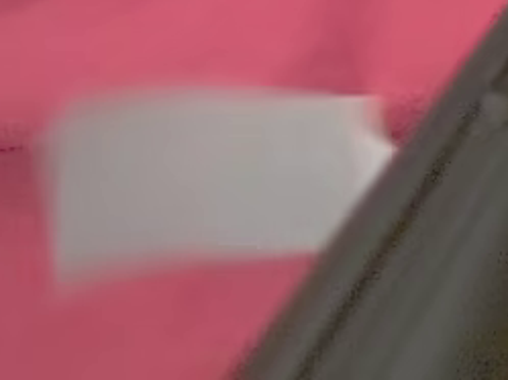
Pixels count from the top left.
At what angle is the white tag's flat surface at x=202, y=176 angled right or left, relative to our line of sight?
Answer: 38 degrees left
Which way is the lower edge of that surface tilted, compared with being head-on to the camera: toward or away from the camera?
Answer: away from the camera
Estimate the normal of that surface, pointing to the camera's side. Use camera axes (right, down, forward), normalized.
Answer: x=-0.57, y=0.21, z=-0.79
